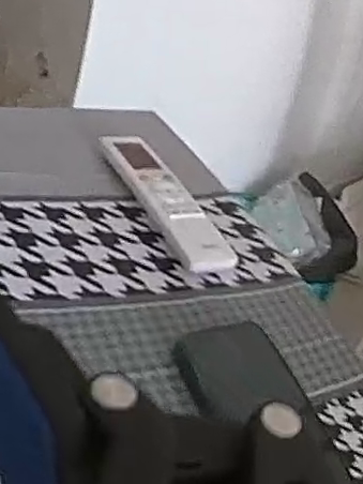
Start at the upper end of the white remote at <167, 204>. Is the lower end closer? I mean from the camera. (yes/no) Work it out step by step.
Ends: lower <224, 279>; upper <106, 131>
Axis, upper to lower (right, down, forward): [0.50, 0.60, -0.62]
Result: Yes.
